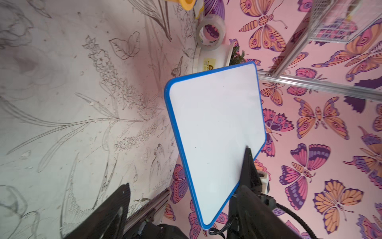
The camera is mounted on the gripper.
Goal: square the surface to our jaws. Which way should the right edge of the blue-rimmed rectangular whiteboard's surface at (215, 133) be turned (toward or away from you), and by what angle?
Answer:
turn it toward me by 42°
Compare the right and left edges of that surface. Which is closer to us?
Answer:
left
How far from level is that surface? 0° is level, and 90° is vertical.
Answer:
36°
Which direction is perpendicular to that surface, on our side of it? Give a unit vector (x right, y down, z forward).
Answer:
x=0.71, y=-0.01, z=-0.71
